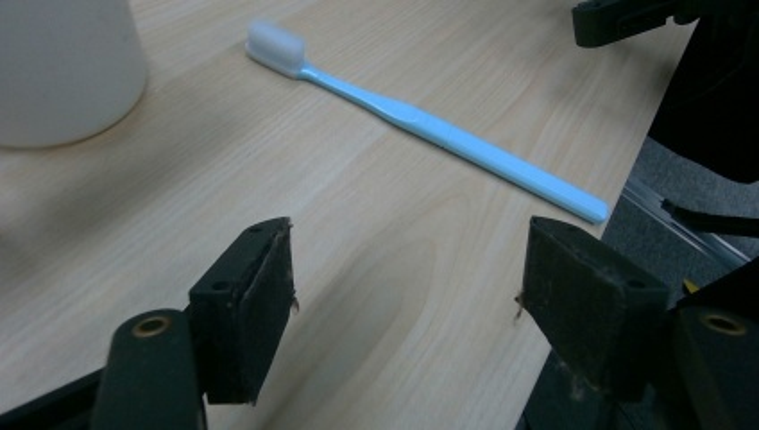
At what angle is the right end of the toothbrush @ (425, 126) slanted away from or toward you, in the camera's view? Away by 2°.
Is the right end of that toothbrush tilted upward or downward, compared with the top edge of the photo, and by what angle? Down by 26°.
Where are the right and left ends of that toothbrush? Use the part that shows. (607, 216) and (244, 39)
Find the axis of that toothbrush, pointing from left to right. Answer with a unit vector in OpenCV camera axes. (0.90, 0.43, 0.02)
